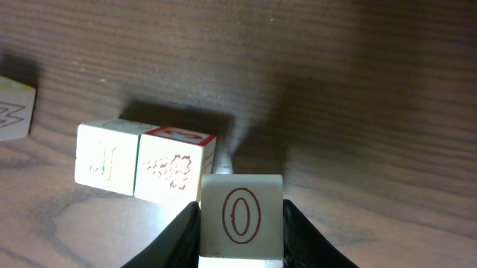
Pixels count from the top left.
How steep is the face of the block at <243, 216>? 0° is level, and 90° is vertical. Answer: 25°
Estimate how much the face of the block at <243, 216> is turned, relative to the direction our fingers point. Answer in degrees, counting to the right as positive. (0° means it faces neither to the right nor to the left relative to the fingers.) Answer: -2
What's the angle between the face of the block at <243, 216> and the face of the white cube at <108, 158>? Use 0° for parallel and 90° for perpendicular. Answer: 24°
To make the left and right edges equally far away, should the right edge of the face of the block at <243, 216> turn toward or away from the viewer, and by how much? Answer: 0°
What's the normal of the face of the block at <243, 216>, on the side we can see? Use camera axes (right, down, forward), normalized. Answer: (-0.02, -0.27, -0.96)
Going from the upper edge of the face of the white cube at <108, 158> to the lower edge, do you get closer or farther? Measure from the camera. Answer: farther
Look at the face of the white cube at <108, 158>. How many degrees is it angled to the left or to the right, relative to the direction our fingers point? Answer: left by 7°
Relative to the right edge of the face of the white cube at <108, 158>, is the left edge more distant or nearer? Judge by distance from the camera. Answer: more distant
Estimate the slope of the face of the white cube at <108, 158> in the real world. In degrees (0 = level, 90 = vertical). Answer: 1°
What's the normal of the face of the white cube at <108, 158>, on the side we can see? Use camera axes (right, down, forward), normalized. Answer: (-0.11, 0.13, -0.98)
